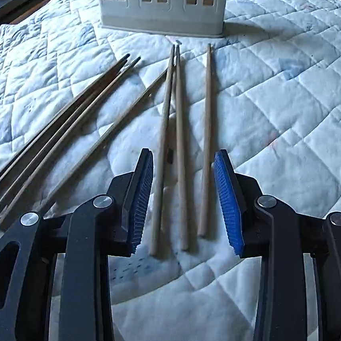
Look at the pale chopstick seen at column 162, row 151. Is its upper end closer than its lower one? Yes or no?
no
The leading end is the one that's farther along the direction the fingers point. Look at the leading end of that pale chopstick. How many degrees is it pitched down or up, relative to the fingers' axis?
29 deg up
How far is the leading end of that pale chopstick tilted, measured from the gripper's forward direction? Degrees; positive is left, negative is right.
-2
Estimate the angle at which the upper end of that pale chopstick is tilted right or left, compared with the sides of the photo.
5 deg right
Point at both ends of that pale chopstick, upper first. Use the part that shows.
column 173, row 45 and column 153, row 256
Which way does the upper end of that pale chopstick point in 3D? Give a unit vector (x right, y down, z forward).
[0.06, -0.88, 0.48]
